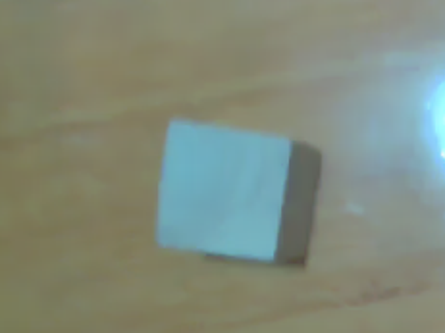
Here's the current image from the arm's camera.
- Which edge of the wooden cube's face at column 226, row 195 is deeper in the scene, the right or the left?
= The left edge
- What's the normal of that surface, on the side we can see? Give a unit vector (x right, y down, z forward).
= x=-0.30, y=-0.03, z=-0.95
